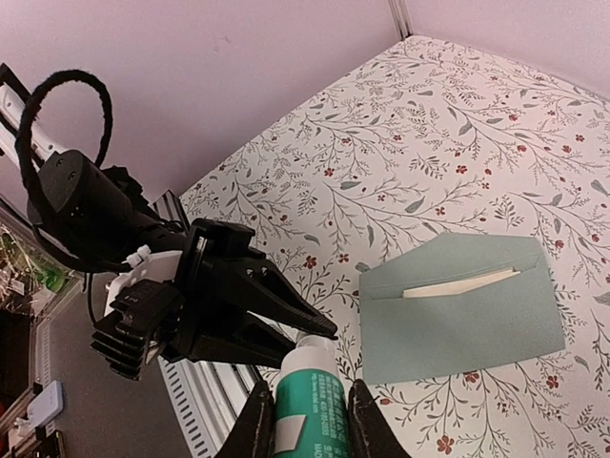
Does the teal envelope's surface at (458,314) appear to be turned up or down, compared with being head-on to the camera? Up
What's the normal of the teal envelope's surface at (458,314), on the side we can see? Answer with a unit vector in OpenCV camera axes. (-0.35, -0.57, -0.74)
